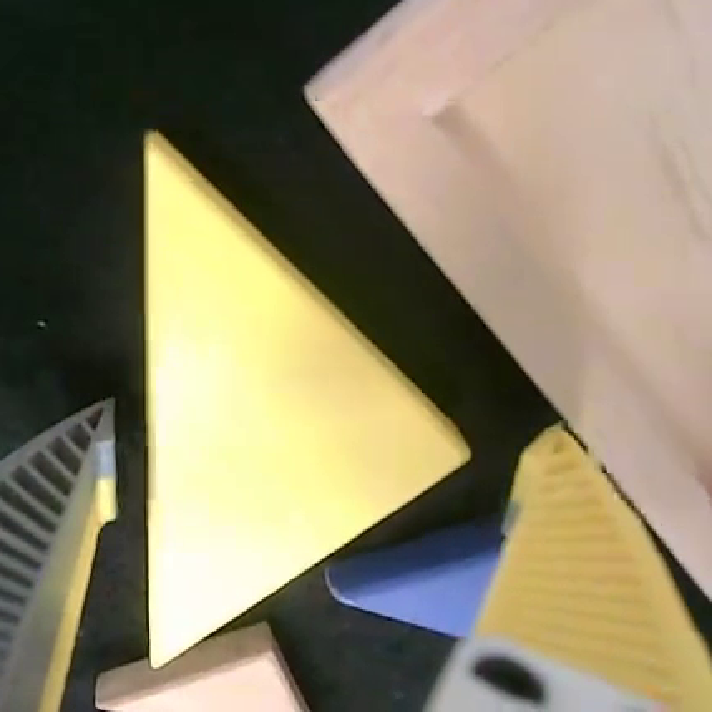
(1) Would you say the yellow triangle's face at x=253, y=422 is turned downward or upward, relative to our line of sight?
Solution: downward
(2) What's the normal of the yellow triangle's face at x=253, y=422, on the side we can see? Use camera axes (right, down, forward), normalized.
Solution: [0.22, 0.53, -0.82]
